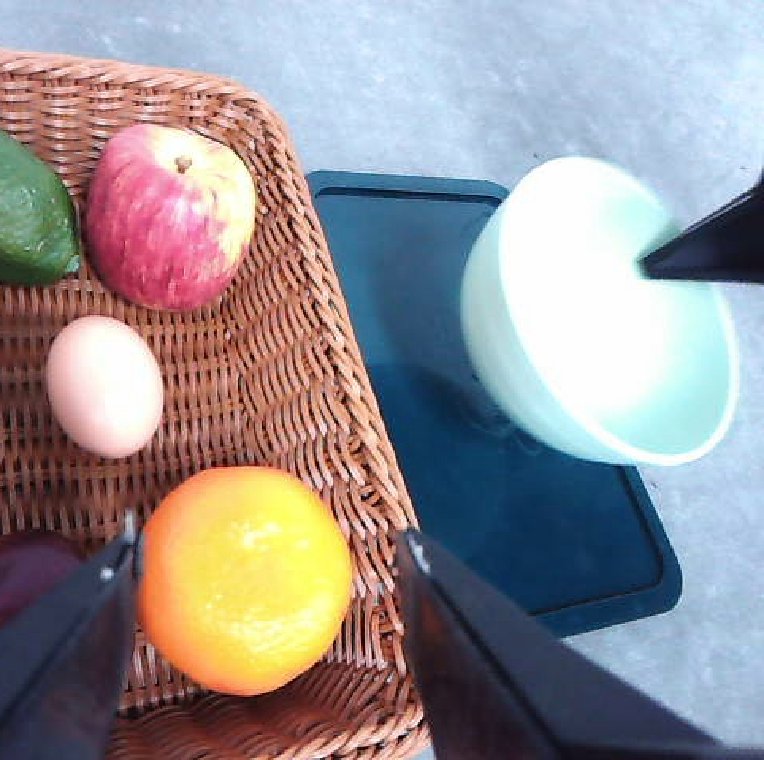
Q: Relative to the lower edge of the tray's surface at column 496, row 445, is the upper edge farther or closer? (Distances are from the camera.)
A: Farther
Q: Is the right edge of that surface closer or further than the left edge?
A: Further
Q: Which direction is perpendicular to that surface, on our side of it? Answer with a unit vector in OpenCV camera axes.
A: [0.45, -0.43, -0.78]
